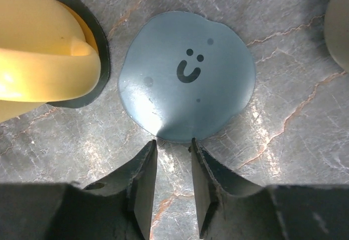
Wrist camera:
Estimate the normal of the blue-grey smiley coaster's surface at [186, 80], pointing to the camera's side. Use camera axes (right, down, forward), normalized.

x=-0.22, y=0.26, z=-0.94

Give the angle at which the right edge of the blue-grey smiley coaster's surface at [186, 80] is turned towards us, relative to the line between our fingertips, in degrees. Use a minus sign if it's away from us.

12

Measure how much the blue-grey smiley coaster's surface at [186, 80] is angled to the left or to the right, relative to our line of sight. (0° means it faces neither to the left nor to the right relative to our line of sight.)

10° left

